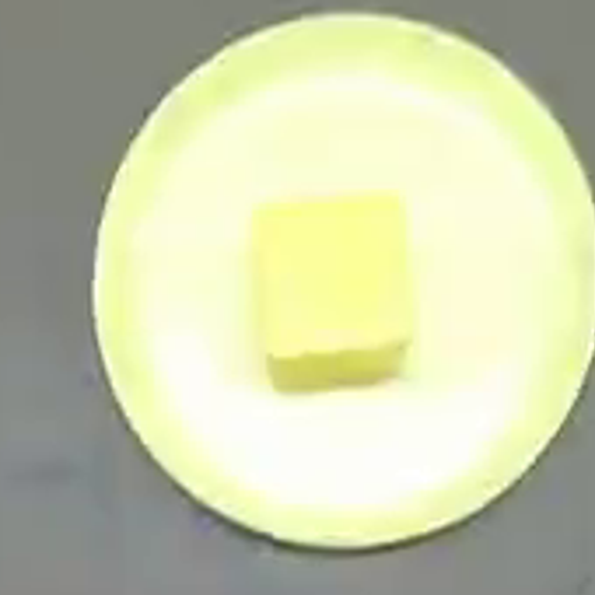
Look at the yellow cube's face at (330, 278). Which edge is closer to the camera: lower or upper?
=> lower
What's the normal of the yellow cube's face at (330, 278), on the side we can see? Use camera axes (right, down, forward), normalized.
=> x=-0.01, y=-0.21, z=-0.98
